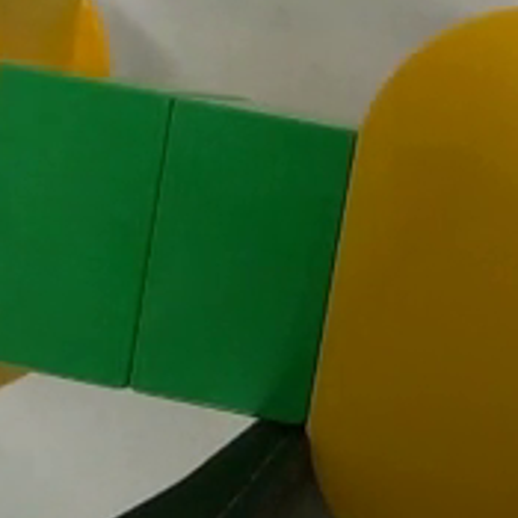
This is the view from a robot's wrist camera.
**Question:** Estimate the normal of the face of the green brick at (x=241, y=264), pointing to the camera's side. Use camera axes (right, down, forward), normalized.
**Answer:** [-0.22, 0.10, -0.97]

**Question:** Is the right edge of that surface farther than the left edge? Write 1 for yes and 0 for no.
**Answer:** 0

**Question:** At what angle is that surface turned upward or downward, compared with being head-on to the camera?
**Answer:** 6° downward.

